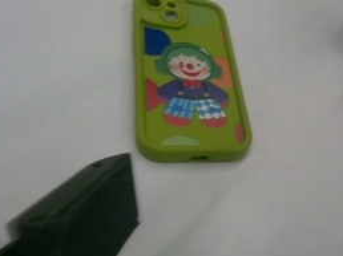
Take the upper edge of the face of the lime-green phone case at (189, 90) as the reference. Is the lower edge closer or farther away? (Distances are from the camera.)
closer
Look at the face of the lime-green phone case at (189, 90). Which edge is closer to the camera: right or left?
left
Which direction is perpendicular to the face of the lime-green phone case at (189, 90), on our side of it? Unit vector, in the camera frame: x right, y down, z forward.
[0.10, -0.55, -0.83]
